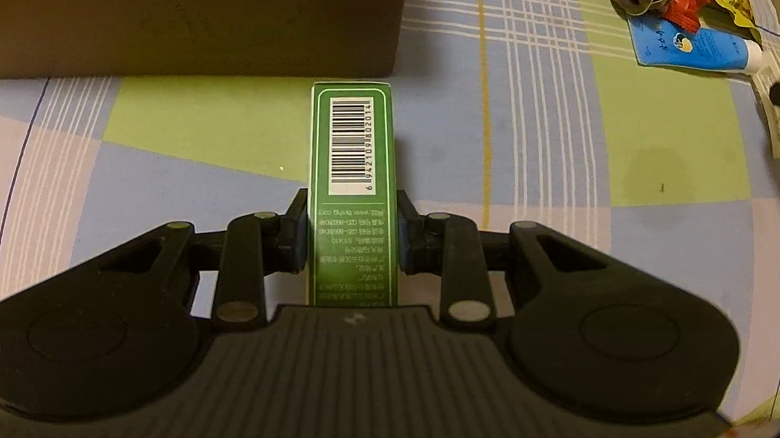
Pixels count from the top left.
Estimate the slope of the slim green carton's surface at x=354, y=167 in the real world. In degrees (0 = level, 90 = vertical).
3°
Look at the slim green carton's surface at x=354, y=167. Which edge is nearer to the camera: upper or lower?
the lower edge
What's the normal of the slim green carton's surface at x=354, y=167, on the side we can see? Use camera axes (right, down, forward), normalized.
[0.08, -0.16, -0.98]
